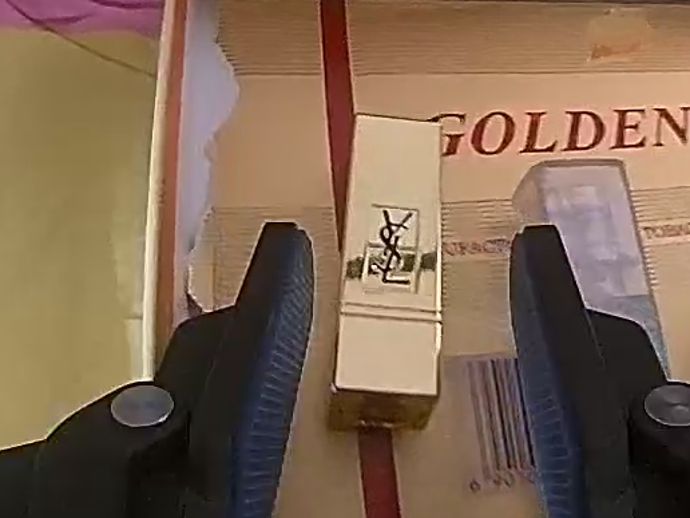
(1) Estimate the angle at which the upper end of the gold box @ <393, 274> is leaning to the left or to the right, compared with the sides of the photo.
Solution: 2 degrees right
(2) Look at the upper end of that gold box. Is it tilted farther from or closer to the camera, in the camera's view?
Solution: farther
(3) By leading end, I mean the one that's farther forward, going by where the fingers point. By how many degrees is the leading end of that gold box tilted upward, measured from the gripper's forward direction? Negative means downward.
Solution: 30
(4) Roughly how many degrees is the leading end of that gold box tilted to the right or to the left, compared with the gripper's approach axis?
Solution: 2 degrees right
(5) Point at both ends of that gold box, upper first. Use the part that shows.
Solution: <399, 117> and <386, 430>
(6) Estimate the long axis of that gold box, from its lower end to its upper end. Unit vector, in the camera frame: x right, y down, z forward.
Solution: [0.07, -0.87, 0.48]
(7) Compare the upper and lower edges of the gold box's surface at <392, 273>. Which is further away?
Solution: upper
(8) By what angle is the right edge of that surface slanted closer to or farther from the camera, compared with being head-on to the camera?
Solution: 7 degrees farther
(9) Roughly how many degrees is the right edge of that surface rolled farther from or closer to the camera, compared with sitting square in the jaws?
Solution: 7 degrees farther
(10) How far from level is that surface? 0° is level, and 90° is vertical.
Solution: 4 degrees
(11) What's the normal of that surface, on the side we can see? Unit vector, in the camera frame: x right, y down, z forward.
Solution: [0.07, -0.47, -0.88]
